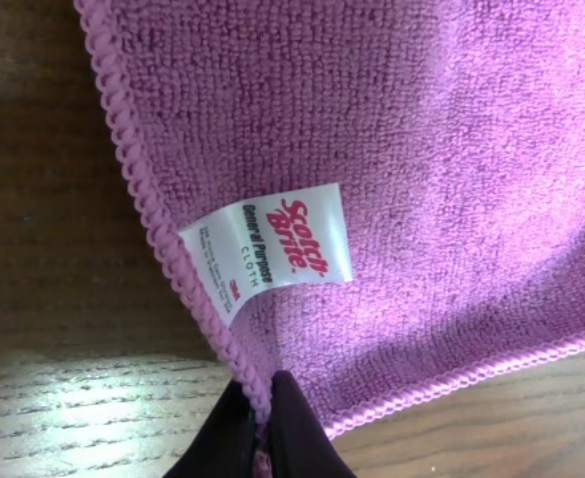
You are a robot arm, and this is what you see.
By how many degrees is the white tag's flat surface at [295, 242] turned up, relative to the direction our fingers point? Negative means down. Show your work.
Normal (right, down, forward): [0.25, 0.36, -0.90]
Fingers: [-0.06, -0.44, 0.90]
Result: 5
